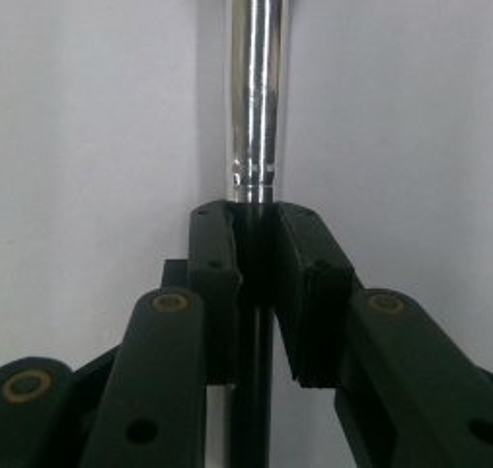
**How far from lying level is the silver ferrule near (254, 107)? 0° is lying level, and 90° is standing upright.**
1 degree

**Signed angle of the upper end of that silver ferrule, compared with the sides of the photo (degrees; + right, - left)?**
3

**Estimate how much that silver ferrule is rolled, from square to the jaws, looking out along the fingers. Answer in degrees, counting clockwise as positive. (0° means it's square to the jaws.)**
2

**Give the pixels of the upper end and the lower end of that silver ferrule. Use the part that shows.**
(260, 0) and (249, 202)

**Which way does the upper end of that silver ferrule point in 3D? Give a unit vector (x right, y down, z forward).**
[0.05, -0.99, -0.15]

